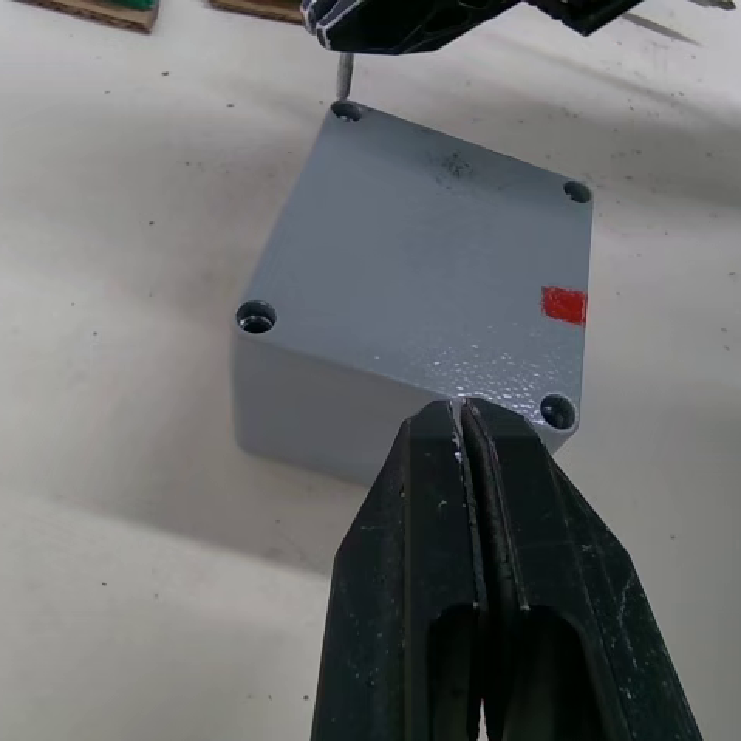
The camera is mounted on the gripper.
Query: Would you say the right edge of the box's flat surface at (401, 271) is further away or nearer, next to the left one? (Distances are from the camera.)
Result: Further away
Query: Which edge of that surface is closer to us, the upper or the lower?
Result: Lower
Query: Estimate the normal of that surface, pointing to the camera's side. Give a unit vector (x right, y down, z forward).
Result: x=0.19, y=-0.49, z=-0.85
